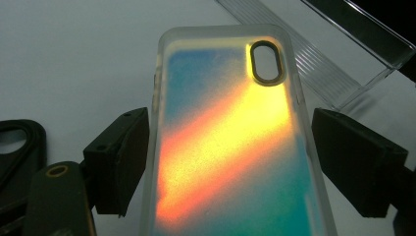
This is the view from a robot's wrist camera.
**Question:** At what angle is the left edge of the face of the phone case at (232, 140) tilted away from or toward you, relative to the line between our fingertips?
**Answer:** 4° away

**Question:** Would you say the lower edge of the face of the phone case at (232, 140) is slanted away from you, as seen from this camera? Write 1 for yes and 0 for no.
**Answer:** 0

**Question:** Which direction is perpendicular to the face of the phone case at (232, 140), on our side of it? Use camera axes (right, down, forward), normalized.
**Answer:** [-0.07, -0.34, -0.94]

